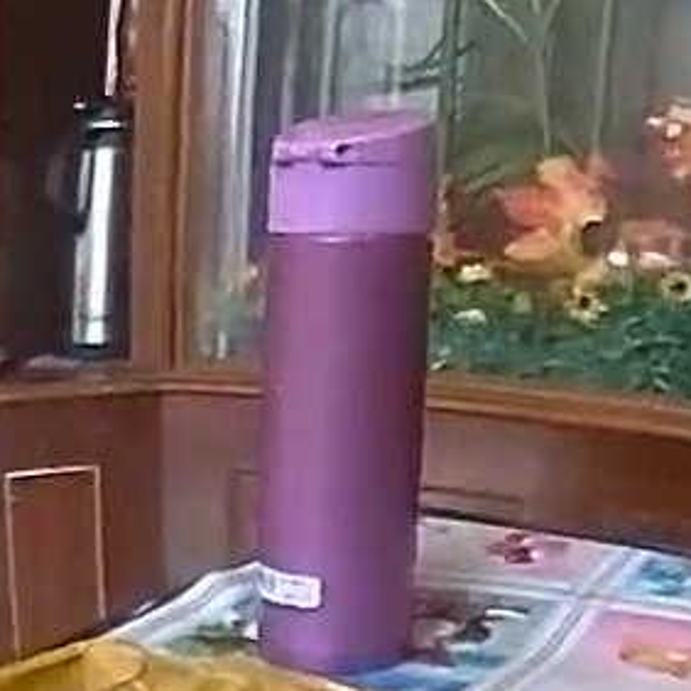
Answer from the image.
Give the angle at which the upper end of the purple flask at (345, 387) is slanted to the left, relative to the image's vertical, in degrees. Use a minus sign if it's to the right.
-3
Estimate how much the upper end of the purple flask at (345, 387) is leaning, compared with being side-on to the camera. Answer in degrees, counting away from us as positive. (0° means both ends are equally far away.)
-8
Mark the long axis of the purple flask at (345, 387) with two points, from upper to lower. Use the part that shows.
(363, 104) and (333, 674)
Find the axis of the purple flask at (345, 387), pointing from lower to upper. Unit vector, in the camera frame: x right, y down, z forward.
(0.04, -0.99, -0.10)
